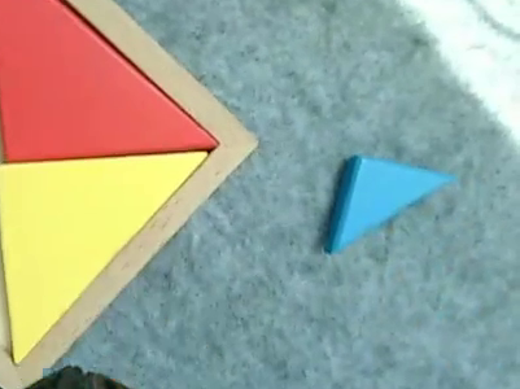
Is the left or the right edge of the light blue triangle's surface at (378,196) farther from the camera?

right

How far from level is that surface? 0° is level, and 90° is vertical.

1°

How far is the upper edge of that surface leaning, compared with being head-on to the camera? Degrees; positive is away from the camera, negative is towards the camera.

-3

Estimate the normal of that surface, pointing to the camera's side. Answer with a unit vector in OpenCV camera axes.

x=0.29, y=0.03, z=-0.96

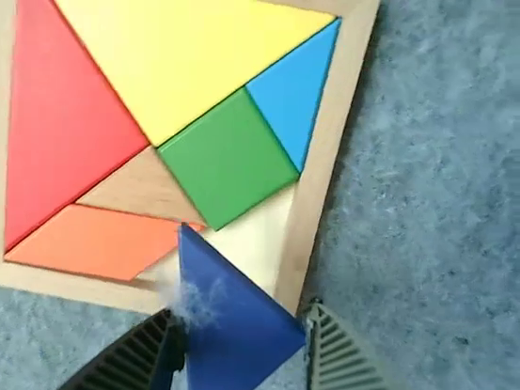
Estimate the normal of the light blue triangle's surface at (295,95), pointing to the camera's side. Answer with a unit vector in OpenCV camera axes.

x=0.02, y=0.26, z=-0.97

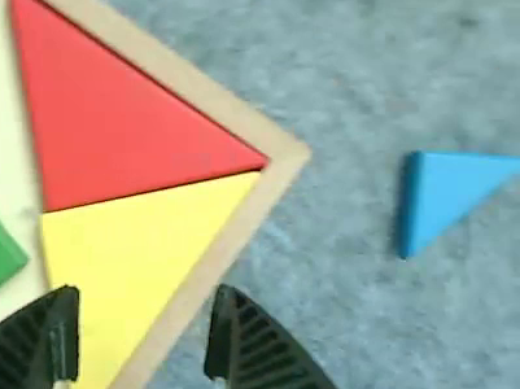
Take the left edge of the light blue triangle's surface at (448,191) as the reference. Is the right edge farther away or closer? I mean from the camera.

farther away

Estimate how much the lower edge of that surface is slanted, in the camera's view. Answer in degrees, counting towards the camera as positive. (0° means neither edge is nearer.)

-3

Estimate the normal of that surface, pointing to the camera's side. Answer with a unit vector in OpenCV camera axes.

x=0.24, y=0.05, z=-0.97

